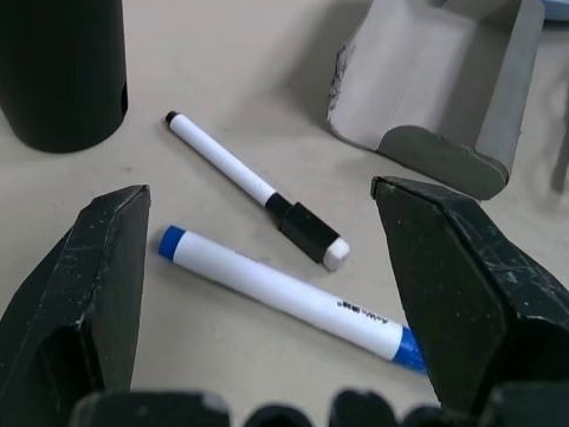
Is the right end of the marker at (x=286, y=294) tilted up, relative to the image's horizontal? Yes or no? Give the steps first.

Ends: right (x=429, y=360); left (x=162, y=236)
Result: no

